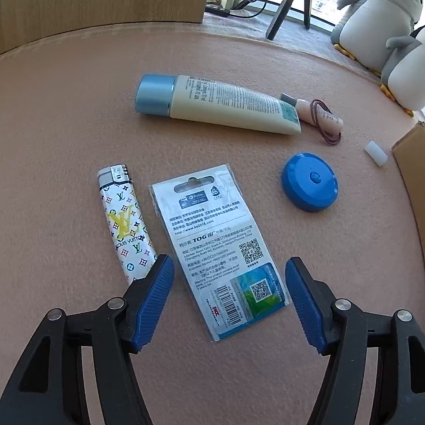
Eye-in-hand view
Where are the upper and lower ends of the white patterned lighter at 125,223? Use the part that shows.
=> 112,165 and 143,278
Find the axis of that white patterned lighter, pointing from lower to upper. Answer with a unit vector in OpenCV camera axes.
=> (-0.37, -0.89, 0.26)
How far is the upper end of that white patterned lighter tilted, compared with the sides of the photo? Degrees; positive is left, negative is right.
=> 15
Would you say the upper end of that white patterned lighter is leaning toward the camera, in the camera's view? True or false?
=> False
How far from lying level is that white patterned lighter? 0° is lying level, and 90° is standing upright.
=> 1 deg
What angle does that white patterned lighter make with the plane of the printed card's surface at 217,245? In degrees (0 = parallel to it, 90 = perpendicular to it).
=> 0 deg
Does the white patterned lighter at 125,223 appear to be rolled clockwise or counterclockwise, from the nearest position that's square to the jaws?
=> Counterclockwise
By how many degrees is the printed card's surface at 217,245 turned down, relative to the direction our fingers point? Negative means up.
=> -39
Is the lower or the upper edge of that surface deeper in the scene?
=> The upper edge
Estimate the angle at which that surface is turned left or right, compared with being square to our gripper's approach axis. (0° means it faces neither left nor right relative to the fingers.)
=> 15 deg right
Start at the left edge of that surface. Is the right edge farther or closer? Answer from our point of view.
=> Farther
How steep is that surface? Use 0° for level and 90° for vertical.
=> 1 deg
